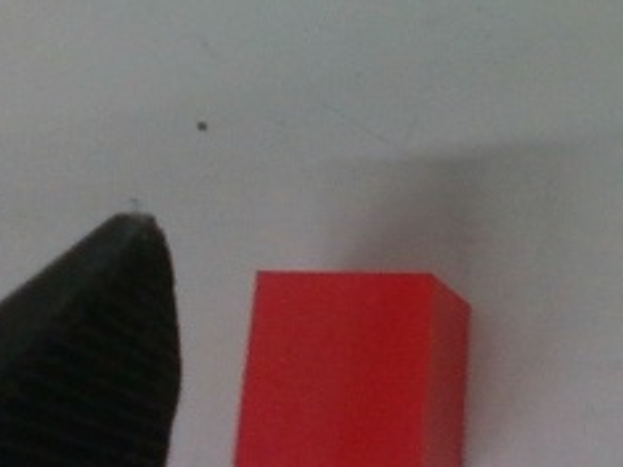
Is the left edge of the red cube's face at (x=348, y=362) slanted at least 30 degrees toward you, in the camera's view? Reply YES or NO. NO
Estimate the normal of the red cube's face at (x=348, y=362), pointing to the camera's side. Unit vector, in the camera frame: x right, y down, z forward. x=-0.27, y=-0.20, z=-0.94
